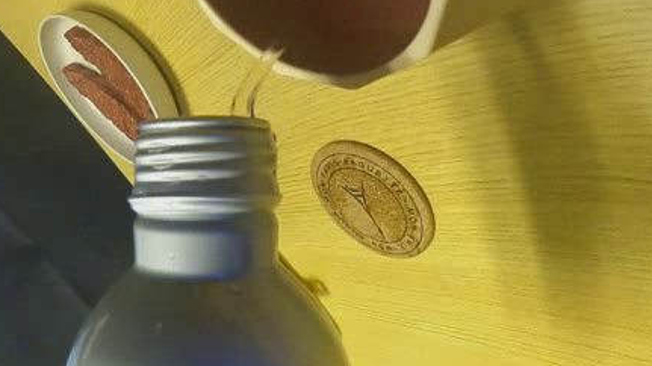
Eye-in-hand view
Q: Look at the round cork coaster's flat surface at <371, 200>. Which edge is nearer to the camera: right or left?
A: Right.
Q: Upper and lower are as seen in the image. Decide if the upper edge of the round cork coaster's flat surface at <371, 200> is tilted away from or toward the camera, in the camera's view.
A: Toward.
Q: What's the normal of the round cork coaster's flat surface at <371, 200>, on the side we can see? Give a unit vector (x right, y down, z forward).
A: x=-0.63, y=0.46, z=-0.63
